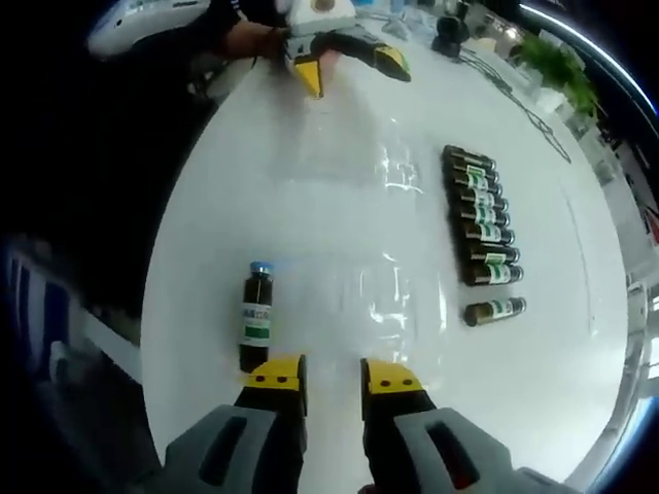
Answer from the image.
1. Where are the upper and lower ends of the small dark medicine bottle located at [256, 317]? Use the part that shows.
[263, 262] and [251, 372]
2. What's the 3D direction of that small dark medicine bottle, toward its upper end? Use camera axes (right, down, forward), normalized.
x=0.13, y=-0.97, z=0.21
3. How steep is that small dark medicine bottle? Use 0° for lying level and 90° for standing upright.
8 degrees.
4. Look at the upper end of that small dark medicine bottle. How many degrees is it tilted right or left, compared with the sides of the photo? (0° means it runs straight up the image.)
Right by 6 degrees.
